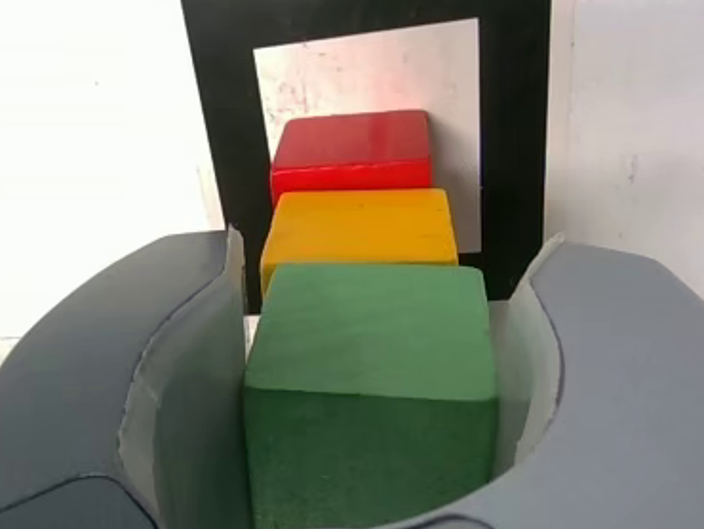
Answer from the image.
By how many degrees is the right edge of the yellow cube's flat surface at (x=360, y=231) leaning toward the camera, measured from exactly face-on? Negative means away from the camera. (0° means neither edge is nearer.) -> 8
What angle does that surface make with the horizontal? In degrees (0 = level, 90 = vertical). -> 87°
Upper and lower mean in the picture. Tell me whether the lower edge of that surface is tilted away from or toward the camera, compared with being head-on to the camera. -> toward
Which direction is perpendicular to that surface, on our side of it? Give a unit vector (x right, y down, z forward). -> [-0.07, -0.86, -0.51]
